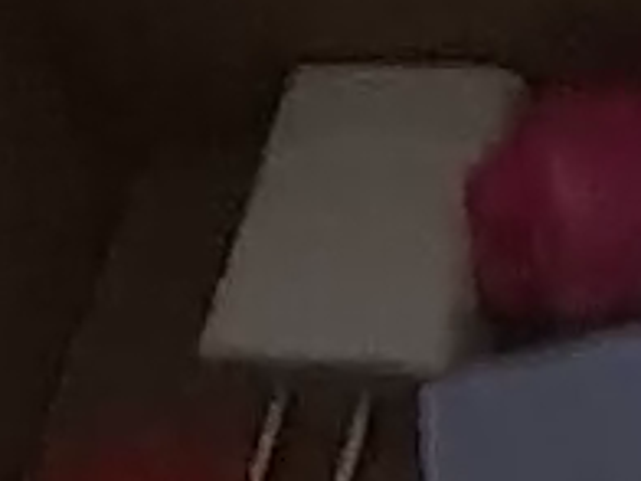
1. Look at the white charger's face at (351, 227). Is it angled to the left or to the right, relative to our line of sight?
Left.
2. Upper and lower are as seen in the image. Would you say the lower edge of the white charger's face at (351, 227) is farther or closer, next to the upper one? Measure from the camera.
Closer.
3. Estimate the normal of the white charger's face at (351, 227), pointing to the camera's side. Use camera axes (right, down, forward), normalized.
x=-0.39, y=-0.48, z=-0.79
